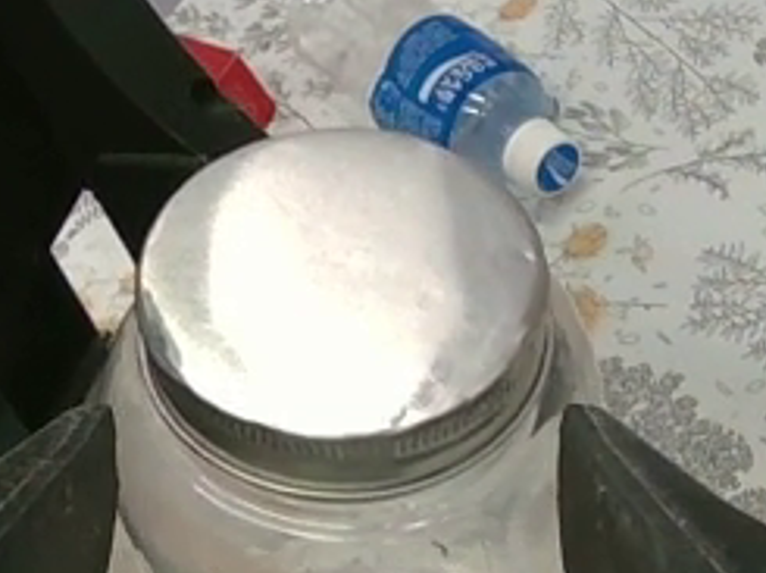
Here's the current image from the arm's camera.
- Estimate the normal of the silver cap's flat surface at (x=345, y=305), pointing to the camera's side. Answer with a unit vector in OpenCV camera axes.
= (-0.03, -0.63, -0.78)
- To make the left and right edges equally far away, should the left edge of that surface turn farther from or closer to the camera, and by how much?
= Turn it 4° closer to the camera
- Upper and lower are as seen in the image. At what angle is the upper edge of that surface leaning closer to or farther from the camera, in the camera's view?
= 38° farther from the camera
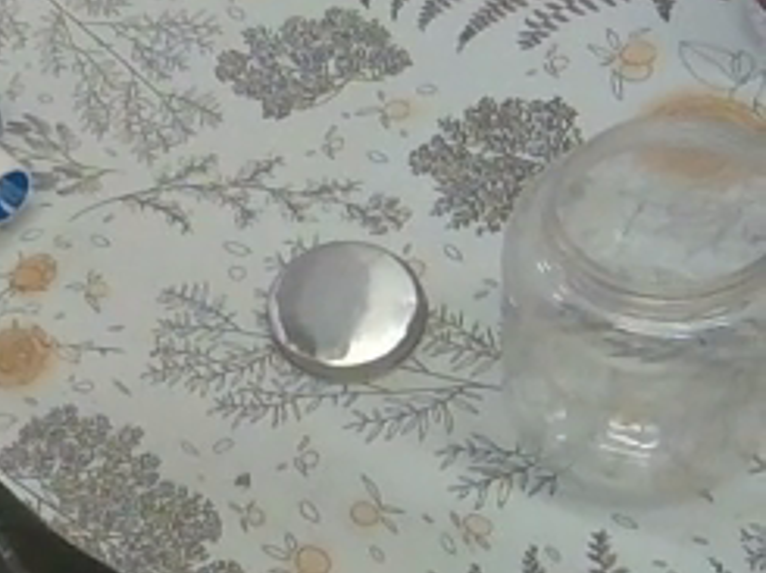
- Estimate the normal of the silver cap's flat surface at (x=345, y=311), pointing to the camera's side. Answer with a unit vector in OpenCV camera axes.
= (-0.15, -0.48, -0.86)
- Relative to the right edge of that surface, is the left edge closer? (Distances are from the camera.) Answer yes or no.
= No
